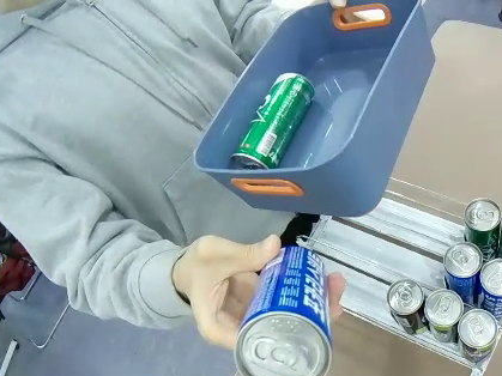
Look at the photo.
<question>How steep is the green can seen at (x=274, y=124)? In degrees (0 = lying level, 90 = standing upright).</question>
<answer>2°</answer>
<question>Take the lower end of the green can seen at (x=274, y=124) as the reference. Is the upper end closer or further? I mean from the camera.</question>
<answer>Further</answer>
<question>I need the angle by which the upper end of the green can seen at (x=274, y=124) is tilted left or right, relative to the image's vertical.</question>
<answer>Right by 30°</answer>
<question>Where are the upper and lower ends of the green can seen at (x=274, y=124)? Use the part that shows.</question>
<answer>(x=303, y=76) and (x=246, y=173)</answer>
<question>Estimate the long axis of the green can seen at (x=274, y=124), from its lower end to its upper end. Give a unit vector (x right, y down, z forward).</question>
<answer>[0.43, -0.83, 0.36]</answer>
